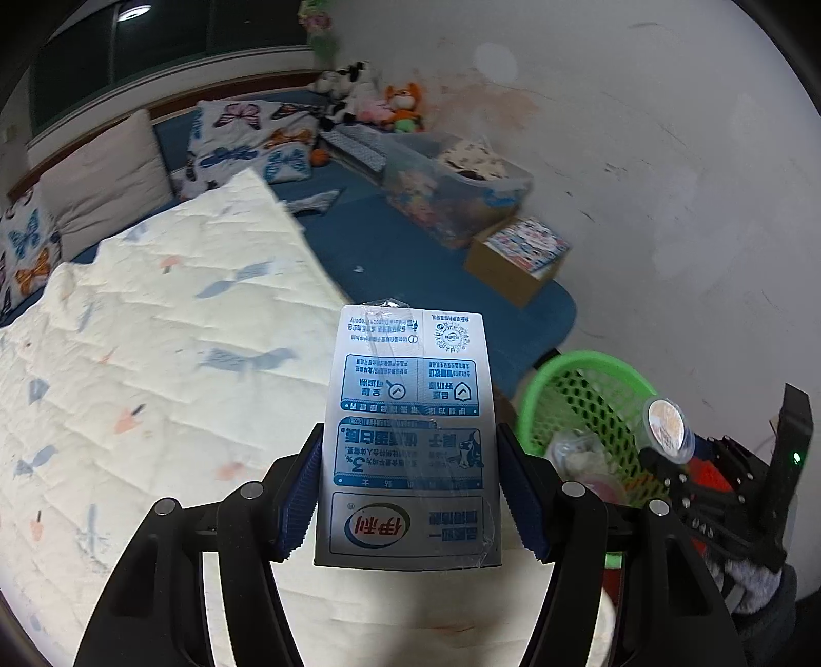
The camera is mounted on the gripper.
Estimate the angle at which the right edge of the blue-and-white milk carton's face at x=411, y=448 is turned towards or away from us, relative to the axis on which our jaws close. away by 5°
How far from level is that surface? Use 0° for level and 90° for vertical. 6°
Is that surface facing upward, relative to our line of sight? yes
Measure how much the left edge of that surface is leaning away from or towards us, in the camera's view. towards by 6°
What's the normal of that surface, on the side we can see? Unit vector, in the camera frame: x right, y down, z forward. x=0.11, y=-0.55, z=-0.83
